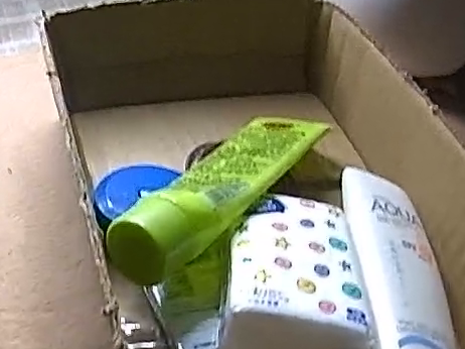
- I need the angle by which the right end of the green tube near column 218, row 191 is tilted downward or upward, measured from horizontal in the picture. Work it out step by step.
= Ends: right column 315, row 109; left column 116, row 271
Result: up by 39°
